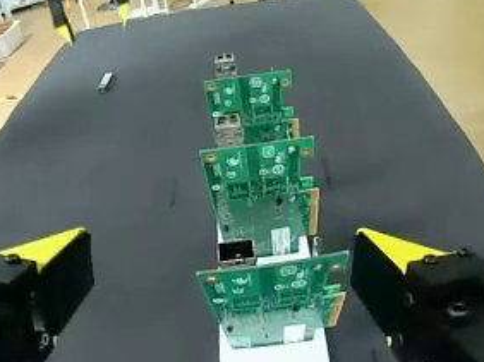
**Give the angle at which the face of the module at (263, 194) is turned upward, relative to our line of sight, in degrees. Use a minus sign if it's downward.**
-49

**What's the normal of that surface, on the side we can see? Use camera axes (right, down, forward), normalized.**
x=0.05, y=0.73, z=-0.68

